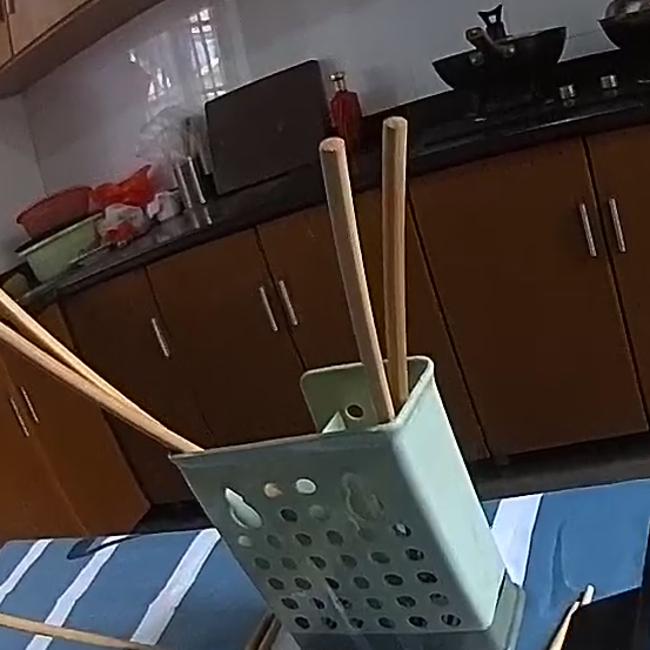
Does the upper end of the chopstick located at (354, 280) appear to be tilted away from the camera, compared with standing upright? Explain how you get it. Ends: upper (330, 138); lower (386, 421)
Axis, lower to upper (right, down, forward): [-0.21, -0.74, -0.64]
Up: [-0.34, -0.91, -0.25]
Result: no
